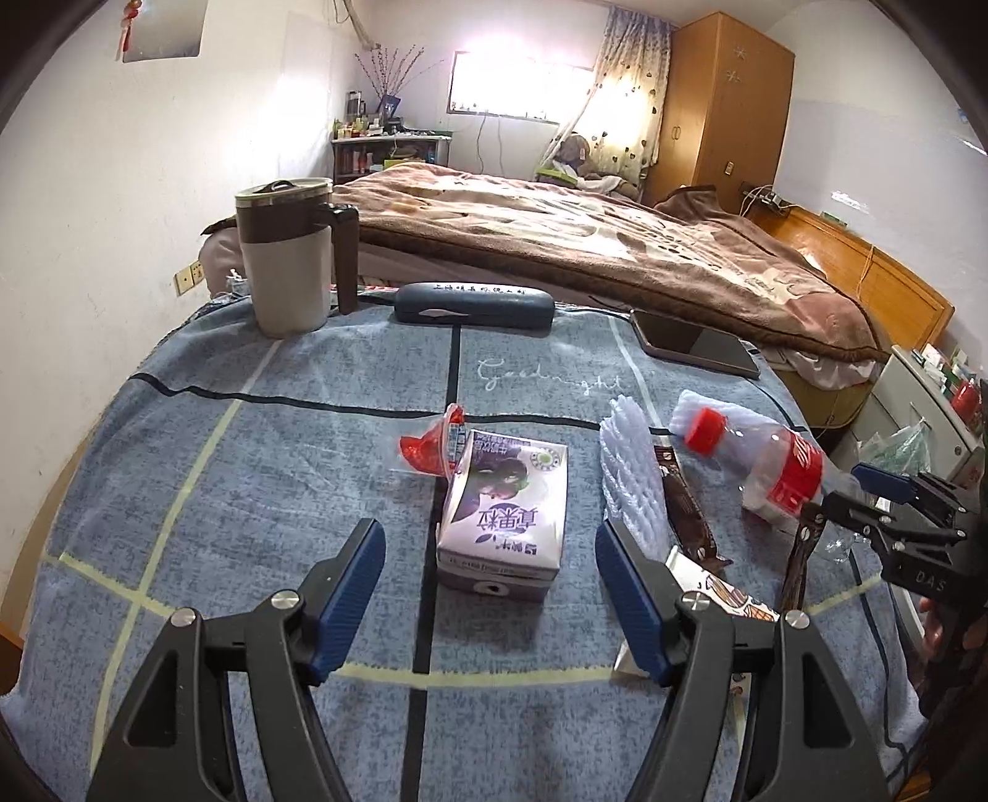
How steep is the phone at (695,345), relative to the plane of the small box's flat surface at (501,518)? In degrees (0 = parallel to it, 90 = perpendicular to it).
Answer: 3 deg
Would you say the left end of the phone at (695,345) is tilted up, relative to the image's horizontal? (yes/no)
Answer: yes
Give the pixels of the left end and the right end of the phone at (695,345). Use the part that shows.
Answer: (628,325) and (761,367)
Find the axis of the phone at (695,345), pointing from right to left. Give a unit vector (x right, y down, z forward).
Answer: [-0.98, -0.18, 0.00]
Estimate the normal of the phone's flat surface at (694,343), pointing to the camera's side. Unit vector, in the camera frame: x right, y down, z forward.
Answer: [0.13, -0.70, -0.70]
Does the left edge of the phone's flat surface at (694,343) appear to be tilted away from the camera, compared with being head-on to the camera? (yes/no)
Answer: no
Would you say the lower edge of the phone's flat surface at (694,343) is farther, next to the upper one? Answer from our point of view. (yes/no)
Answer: no
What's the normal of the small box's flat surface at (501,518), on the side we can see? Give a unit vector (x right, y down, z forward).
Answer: [0.10, -0.80, -0.59]
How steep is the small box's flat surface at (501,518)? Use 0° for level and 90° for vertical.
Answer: 5 deg
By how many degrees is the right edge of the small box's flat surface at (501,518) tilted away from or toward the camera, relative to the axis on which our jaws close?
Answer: 4 deg away from the camera
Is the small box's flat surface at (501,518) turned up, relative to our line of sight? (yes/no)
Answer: yes
